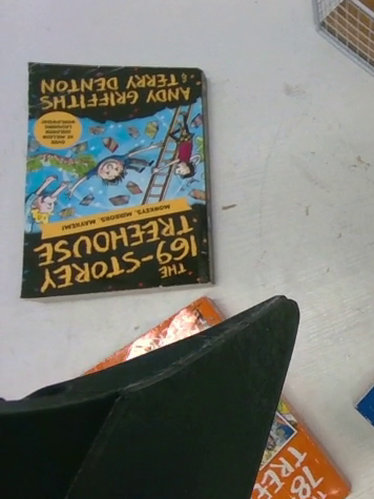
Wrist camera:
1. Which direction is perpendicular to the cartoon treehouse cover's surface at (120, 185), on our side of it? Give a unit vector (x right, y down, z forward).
[-0.25, -0.22, -0.94]
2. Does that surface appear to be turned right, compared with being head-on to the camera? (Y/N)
N
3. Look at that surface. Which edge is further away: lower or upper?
upper
